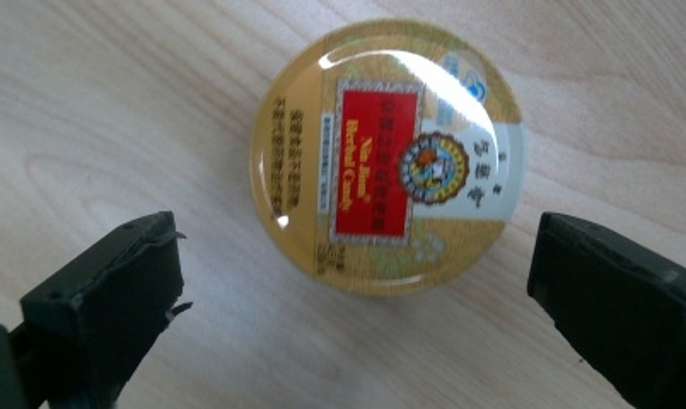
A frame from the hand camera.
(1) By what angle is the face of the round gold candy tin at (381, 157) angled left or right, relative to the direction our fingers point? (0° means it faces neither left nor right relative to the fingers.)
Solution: 0°
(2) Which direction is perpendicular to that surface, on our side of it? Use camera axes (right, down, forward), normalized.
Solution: [0.06, 0.22, -0.97]
